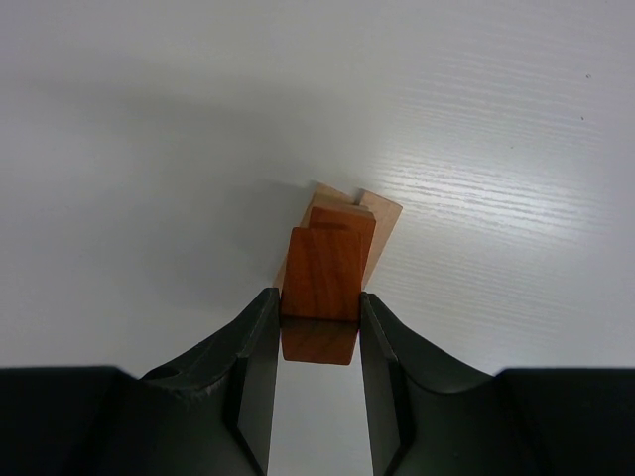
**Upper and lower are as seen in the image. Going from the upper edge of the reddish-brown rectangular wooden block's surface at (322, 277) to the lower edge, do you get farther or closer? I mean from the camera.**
closer

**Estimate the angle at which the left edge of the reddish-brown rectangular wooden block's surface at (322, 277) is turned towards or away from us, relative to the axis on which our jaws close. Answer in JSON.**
{"direction": "none", "degrees": 0}

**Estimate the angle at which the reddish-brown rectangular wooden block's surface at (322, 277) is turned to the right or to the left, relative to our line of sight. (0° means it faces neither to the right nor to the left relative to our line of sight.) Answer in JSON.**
{"direction": "none", "degrees": 0}

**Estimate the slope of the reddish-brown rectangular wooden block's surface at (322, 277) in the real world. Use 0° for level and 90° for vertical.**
34 degrees

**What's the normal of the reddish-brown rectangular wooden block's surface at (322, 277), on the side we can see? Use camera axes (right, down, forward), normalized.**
[-0.01, -0.40, -0.92]

